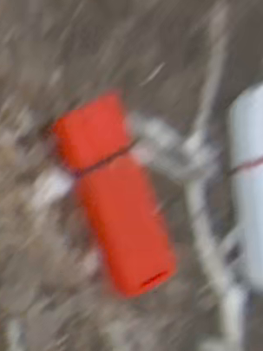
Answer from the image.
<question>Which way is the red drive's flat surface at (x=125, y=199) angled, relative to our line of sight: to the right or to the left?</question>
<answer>right</answer>
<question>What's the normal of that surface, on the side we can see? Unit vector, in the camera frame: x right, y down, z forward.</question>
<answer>(0.66, -0.18, -0.73)</answer>
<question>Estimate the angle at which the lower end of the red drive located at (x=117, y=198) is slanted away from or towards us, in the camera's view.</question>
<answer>away by 7°</answer>
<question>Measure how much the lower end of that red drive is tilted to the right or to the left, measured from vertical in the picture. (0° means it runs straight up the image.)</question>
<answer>right by 20°</answer>
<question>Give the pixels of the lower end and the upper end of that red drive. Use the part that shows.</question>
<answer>(x=151, y=291) and (x=82, y=105)</answer>
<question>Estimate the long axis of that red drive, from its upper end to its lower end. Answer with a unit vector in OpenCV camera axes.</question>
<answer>(0.36, 0.93, 0.10)</answer>
